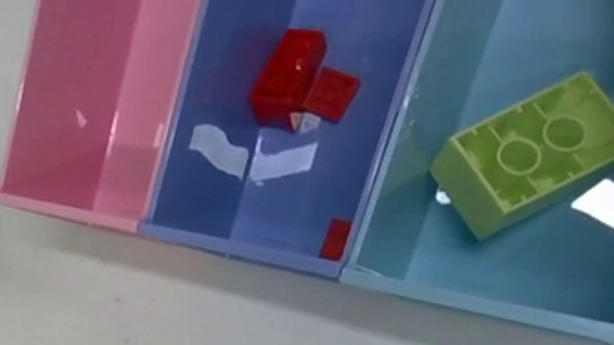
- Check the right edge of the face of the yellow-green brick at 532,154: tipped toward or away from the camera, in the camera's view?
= away
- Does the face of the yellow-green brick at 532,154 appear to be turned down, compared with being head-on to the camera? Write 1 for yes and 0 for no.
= 0
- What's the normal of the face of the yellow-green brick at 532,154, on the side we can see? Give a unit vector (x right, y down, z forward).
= (0.17, -0.49, -0.86)
